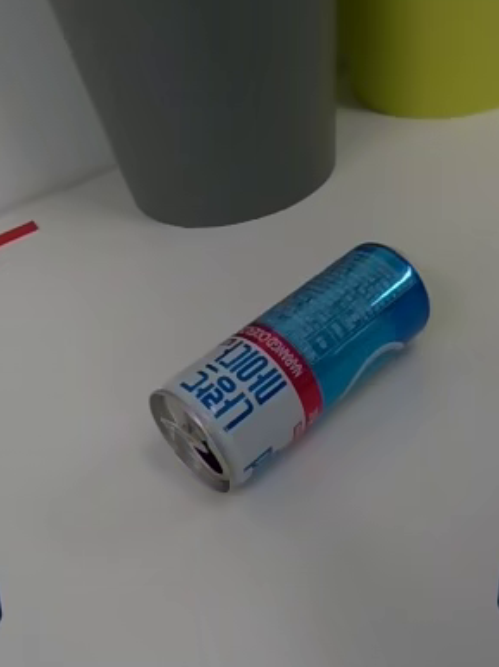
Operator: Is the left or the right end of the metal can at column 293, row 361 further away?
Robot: right
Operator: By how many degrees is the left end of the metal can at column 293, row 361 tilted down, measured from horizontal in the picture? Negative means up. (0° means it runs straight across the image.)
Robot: 40
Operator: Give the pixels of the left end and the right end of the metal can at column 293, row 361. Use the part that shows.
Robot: column 178, row 455 and column 410, row 264
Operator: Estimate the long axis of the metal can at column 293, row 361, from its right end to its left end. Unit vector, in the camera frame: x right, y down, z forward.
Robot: (-0.70, 0.54, -0.46)
